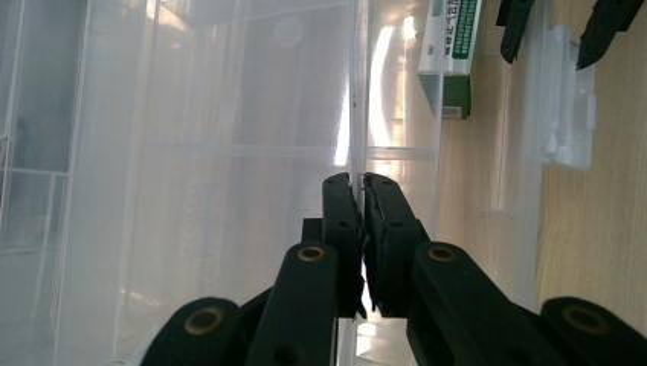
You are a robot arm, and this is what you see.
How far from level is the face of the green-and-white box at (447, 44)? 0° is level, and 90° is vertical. 1°
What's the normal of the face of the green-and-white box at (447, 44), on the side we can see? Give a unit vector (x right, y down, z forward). [-0.35, -0.06, -0.94]
